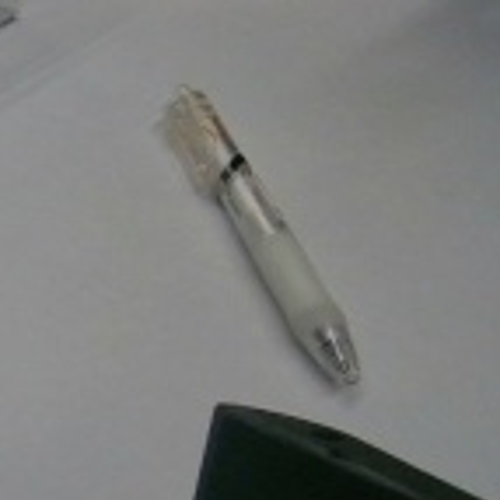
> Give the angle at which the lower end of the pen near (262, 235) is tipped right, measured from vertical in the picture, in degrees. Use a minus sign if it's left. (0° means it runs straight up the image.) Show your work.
Ends: lower (357, 381); upper (170, 95)
Result: 33
